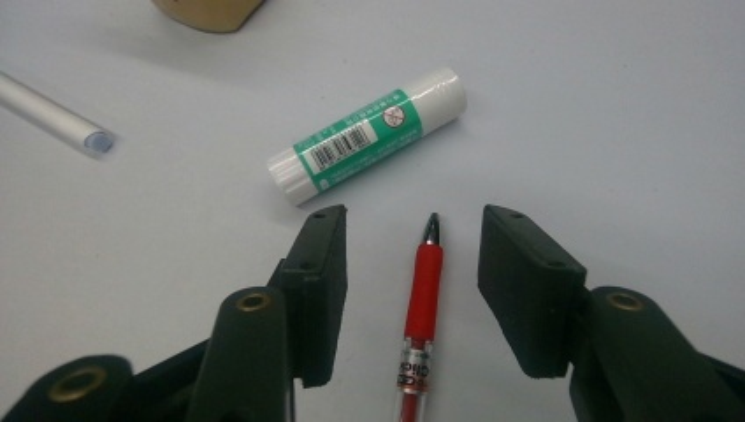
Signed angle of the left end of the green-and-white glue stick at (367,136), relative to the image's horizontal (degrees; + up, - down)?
-29
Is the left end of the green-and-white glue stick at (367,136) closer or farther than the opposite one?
closer
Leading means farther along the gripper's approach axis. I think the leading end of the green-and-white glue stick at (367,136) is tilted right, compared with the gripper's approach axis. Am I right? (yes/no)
yes
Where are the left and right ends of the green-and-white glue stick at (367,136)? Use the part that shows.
(276,186) and (461,84)
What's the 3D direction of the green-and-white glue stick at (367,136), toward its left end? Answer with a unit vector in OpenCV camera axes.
(-0.86, 0.50, -0.11)
